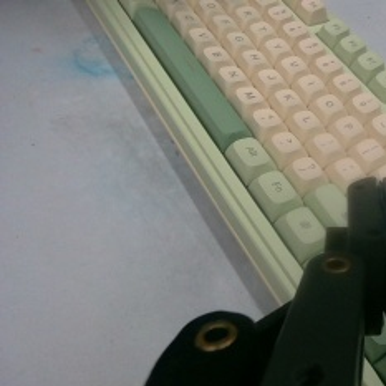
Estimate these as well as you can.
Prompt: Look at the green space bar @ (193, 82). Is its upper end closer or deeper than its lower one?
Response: Deeper.

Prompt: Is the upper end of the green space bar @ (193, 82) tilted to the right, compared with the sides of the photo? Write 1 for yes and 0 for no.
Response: 0

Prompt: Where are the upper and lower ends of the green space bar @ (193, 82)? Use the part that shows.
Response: (141, 8) and (237, 144)

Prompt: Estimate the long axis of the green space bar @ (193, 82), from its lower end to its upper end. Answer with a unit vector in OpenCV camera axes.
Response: [-0.40, -0.73, 0.56]

